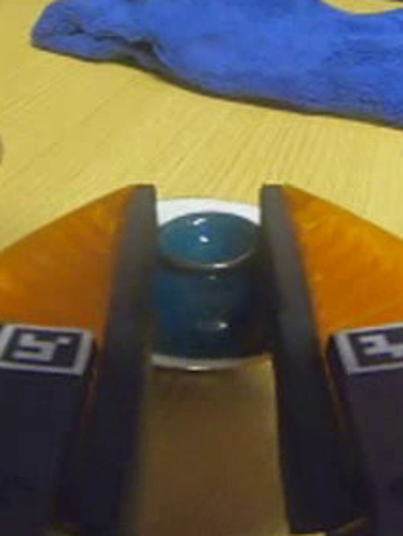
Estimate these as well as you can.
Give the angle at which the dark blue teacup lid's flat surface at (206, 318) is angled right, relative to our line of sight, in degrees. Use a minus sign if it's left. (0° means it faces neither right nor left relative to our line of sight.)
-2

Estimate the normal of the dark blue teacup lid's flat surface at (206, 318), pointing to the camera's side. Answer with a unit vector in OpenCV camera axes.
(-0.04, -0.02, -1.00)

